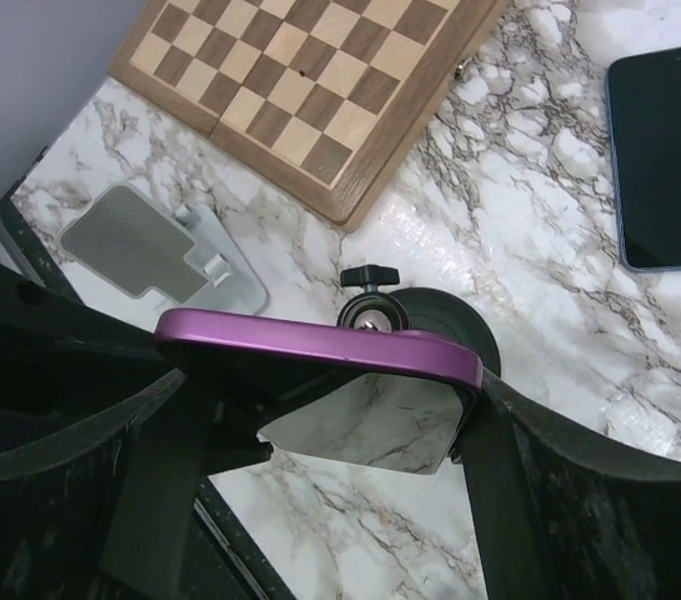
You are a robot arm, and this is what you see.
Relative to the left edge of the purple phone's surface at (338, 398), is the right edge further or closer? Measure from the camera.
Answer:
closer
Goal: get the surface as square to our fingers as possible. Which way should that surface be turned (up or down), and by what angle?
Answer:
turn it 11° up
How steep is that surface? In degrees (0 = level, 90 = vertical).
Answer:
67°
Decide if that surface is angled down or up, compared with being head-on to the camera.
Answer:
down
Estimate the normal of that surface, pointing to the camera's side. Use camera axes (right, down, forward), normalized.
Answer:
(-0.12, 0.86, -0.49)
